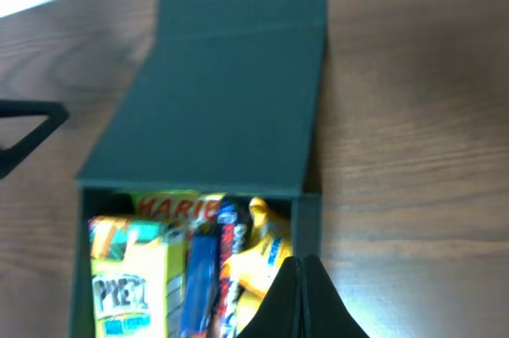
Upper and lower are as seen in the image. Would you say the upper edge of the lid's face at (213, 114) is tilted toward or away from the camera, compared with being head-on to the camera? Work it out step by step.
Normal (right, down, forward): [-0.34, -0.50, -0.79]
Result: Away from the camera.
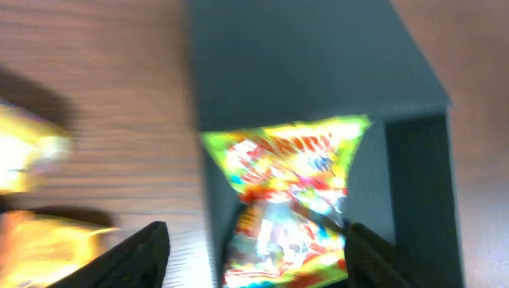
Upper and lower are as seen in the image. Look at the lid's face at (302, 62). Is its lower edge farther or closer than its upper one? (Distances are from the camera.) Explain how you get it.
Normal (right, down, forward): [0.14, -0.46, -0.88]
Result: Closer.
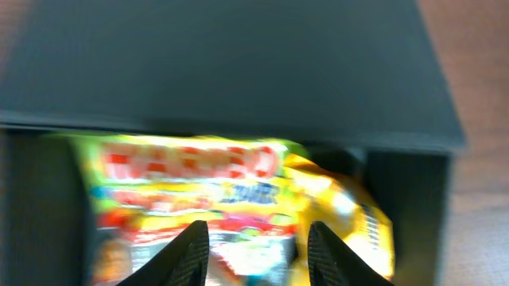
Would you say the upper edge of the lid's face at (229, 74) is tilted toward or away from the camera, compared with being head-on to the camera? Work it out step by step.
Normal (right, down, forward): [0.14, -0.34, -0.93]
Result: Away from the camera.
